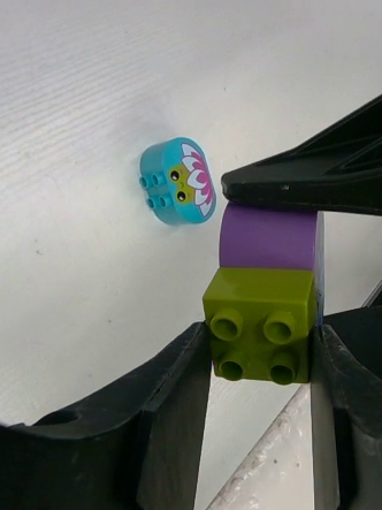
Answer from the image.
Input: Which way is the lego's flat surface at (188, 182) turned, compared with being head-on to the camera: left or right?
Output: Right
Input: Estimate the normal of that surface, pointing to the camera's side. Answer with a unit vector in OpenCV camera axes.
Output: x=0.56, y=0.03, z=-0.83
